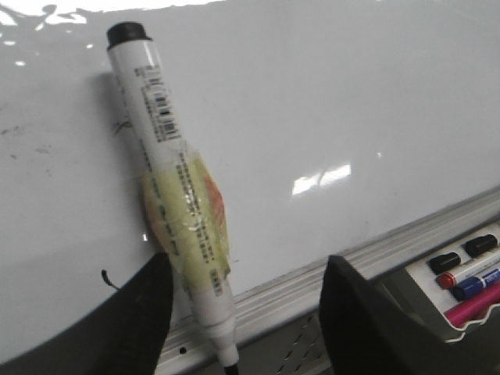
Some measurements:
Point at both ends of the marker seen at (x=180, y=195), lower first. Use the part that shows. (x=237, y=368) and (x=121, y=23)
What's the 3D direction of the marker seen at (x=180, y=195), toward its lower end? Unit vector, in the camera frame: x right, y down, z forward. (0.29, 0.94, 0.17)
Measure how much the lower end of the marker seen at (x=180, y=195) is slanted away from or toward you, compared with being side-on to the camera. 9° away from me.
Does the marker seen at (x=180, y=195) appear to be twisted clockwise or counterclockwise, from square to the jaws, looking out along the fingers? Counterclockwise.
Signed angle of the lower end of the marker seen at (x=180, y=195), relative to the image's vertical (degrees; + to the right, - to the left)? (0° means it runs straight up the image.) 19
